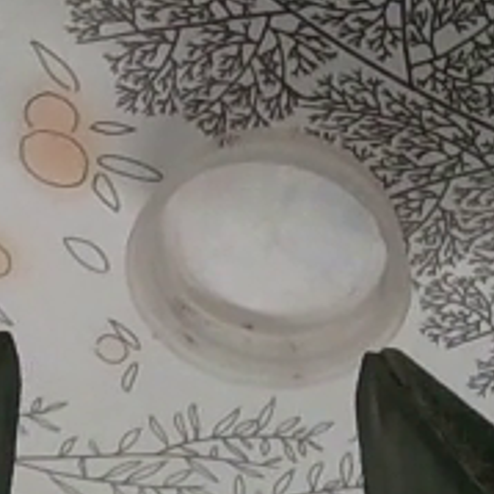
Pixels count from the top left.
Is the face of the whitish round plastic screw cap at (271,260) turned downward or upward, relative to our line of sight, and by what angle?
down by 34°

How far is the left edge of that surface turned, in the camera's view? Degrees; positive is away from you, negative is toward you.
8

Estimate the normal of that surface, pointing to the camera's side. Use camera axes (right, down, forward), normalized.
[-0.13, 0.55, -0.82]

